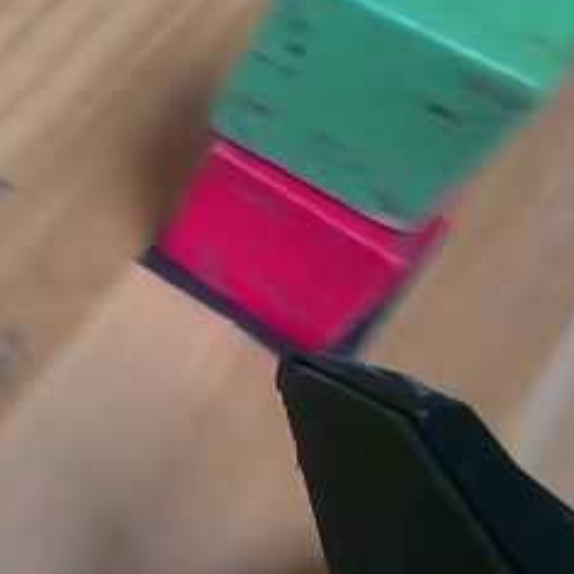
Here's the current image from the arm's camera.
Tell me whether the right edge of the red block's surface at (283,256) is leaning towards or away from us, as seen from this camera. Towards us.
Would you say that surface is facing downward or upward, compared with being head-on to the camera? Downward.
